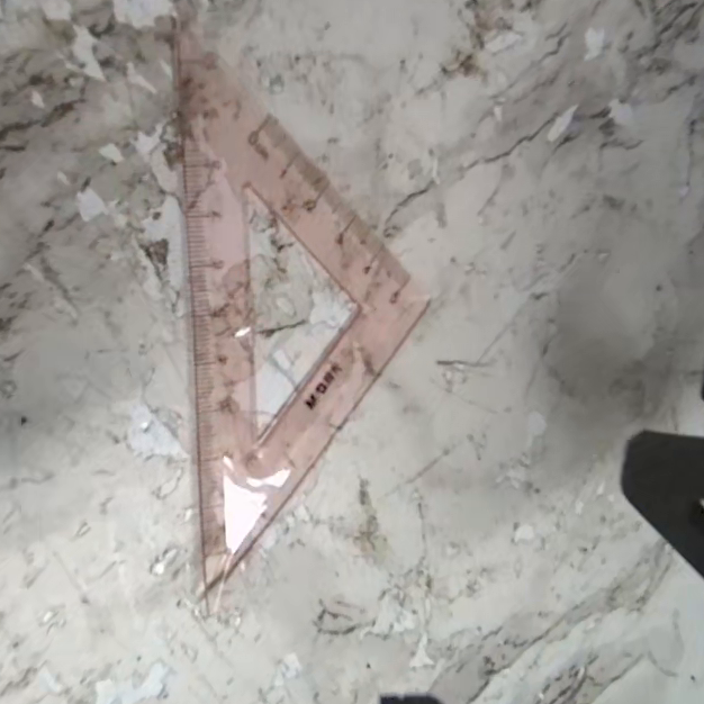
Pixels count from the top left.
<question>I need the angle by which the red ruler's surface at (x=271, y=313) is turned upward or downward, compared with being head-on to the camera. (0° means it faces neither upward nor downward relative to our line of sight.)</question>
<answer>downward by 6°</answer>
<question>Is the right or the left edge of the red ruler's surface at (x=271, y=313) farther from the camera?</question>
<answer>the right edge</answer>
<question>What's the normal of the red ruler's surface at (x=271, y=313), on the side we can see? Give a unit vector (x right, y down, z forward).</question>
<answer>[0.52, 0.14, -0.84]</answer>
